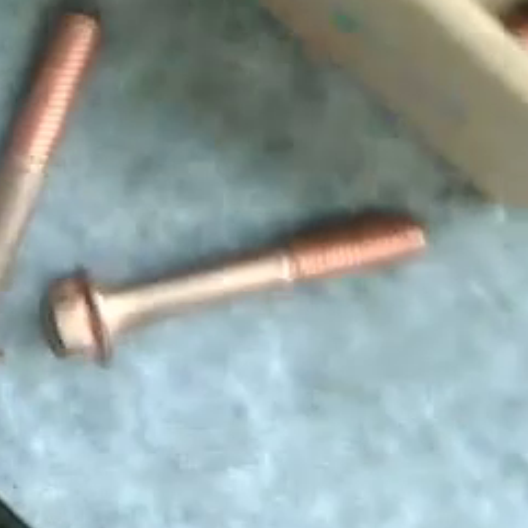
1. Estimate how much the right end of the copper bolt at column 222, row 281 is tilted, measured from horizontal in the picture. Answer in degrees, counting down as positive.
-15
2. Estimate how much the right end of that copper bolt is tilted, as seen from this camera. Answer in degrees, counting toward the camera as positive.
-23
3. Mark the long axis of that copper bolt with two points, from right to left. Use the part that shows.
column 423, row 226 and column 44, row 330
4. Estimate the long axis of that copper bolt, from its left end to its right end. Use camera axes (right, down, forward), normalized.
(0.87, -0.26, 0.41)
